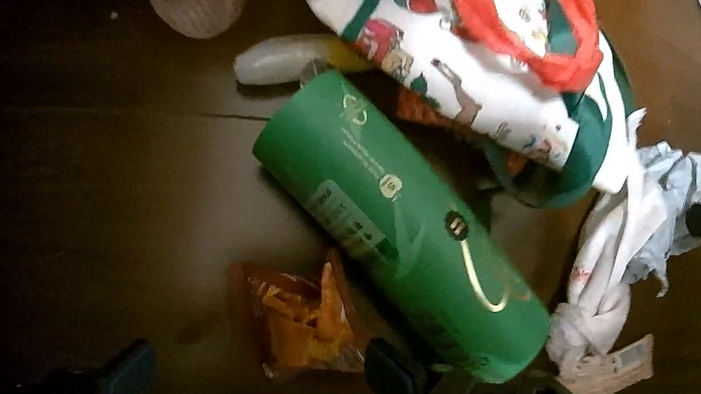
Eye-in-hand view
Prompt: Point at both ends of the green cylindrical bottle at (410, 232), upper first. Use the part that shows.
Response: (286, 103) and (521, 369)

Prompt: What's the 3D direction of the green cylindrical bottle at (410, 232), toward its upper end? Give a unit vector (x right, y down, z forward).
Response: (-0.69, -0.73, -0.03)

